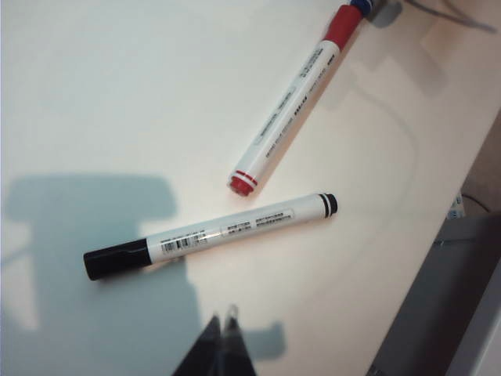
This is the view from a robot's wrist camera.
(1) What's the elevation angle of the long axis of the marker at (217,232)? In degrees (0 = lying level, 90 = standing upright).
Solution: 1°
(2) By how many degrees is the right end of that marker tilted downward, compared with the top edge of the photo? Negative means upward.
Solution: -15
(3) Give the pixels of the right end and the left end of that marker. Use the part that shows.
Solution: (336,200) and (85,268)
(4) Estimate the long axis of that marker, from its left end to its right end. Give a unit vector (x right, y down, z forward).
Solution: (0.94, -0.23, 0.24)
